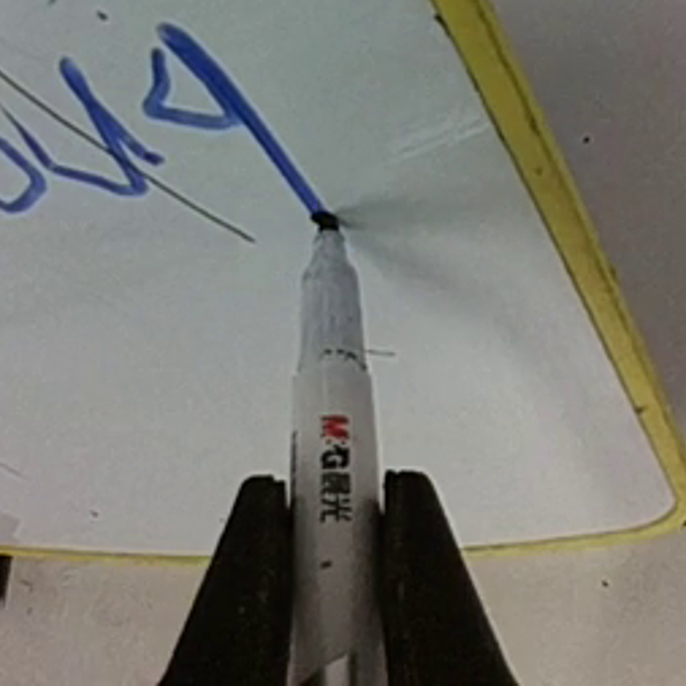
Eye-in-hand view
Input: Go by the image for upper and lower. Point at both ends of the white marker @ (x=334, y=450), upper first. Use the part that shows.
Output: (x=328, y=215) and (x=340, y=685)
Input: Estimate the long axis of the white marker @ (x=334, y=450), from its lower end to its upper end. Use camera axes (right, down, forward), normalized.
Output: x=-0.03, y=-0.59, z=0.80
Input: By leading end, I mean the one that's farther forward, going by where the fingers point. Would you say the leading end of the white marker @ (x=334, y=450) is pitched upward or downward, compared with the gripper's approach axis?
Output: Downward
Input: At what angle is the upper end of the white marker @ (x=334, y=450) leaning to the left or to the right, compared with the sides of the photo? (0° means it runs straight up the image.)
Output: 1 degree to the left
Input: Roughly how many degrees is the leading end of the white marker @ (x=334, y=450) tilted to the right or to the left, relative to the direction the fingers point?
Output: 1 degree to the left
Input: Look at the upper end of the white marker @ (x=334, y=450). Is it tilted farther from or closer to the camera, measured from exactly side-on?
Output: Farther from the camera
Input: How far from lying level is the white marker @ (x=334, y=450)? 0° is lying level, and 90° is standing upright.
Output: 30 degrees
